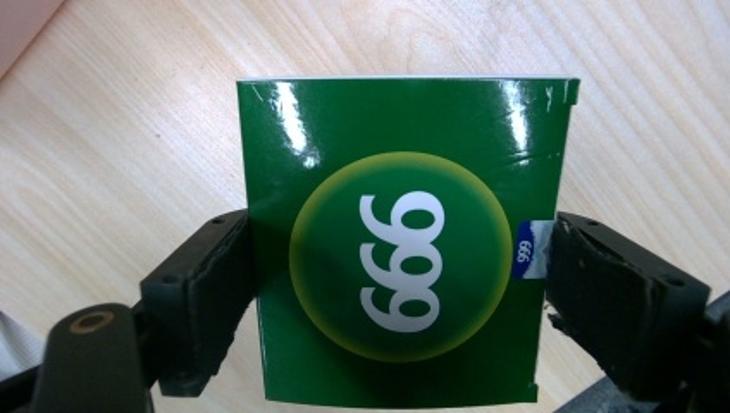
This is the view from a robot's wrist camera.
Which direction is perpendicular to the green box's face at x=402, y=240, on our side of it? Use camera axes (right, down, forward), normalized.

(-0.03, 0.24, -0.97)

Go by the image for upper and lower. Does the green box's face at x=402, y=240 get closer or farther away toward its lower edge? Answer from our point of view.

farther away

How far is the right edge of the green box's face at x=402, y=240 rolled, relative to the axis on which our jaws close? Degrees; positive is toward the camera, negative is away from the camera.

2

